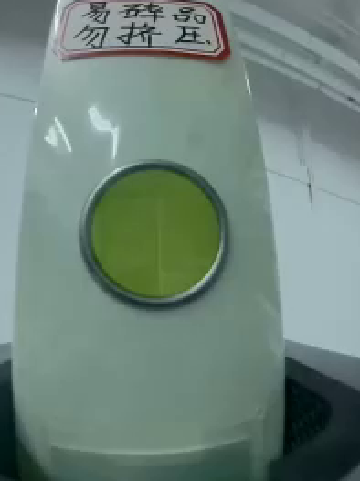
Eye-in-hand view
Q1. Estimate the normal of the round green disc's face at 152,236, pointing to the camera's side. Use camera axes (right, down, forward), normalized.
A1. (0.17, -0.19, -0.97)

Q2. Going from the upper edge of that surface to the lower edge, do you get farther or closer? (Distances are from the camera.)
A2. Closer.

